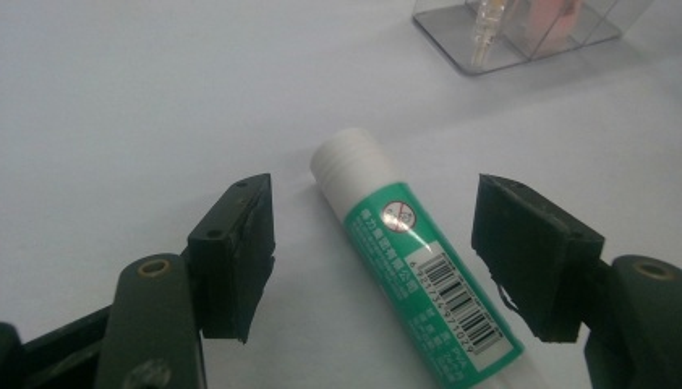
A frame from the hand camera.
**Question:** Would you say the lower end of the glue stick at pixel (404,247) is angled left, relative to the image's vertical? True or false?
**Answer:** false

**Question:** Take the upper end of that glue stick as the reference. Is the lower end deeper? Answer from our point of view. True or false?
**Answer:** false

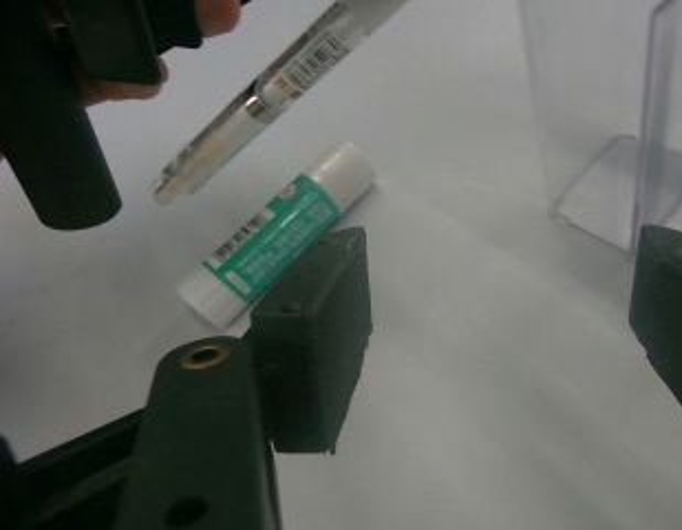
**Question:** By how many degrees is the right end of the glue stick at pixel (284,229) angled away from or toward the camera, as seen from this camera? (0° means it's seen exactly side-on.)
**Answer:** away by 7 degrees

